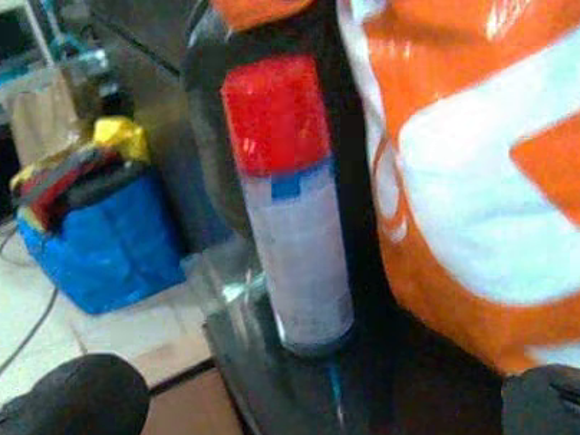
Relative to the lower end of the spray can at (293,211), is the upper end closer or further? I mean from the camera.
Closer
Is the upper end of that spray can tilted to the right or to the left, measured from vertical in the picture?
To the left
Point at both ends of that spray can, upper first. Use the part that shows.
(264,58) and (319,350)
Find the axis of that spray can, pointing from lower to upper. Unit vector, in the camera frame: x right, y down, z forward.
(-0.18, -0.88, -0.45)
